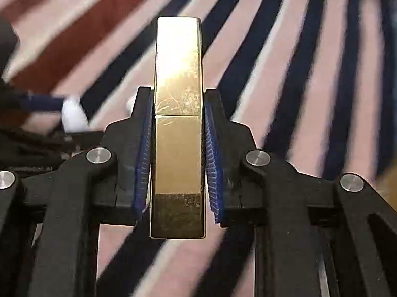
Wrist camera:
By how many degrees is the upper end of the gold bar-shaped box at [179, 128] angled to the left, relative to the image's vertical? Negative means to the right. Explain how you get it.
Ends: upper [179, 16]; lower [178, 239]
Result: 0
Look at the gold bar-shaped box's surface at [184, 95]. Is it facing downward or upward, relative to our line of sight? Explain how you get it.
Normal (right, down, forward): x=-0.01, y=-0.19, z=-0.98
Result: up
